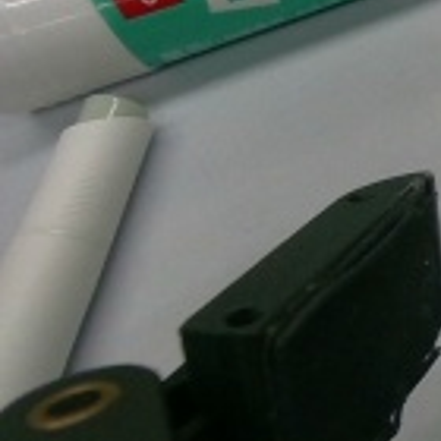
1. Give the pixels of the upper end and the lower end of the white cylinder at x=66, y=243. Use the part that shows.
x=114, y=98 and x=9, y=404
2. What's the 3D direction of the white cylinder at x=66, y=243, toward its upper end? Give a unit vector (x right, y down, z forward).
x=0.16, y=-0.93, z=0.33
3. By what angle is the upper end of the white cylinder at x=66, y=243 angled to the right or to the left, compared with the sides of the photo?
right by 19 degrees
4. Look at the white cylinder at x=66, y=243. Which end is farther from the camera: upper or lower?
upper
